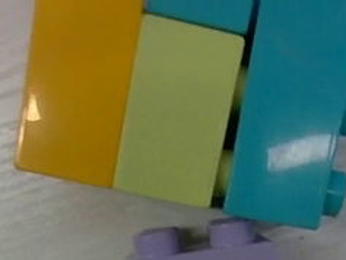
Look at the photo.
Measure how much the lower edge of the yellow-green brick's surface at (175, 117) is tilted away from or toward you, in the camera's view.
7 degrees toward me
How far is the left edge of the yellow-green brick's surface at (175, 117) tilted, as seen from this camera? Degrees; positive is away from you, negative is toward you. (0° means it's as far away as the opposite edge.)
0
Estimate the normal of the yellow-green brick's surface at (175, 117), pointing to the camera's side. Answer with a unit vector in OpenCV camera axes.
x=-0.01, y=-0.10, z=-1.00
